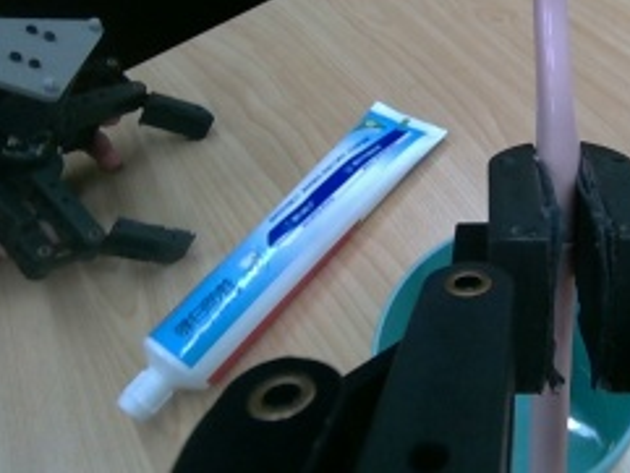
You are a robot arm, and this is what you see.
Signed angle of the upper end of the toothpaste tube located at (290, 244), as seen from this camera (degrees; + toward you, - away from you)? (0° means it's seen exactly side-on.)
-16
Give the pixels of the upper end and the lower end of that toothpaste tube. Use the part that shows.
(418, 108) and (129, 415)
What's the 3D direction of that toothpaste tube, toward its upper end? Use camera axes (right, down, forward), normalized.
(0.63, -0.72, 0.29)
